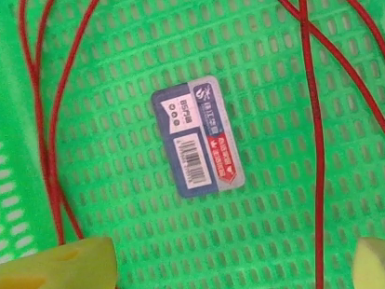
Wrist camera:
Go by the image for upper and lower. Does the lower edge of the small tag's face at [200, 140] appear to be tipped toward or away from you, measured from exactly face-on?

away

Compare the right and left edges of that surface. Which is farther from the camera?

left

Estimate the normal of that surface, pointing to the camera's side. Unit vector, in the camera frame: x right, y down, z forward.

x=-0.28, y=0.18, z=-0.94

